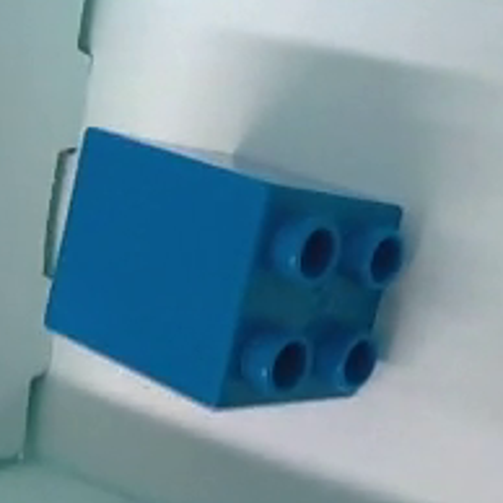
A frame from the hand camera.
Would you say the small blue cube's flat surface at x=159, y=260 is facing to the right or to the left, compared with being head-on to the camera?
Left

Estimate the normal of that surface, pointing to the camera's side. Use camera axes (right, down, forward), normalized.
[-0.66, -0.06, -0.75]

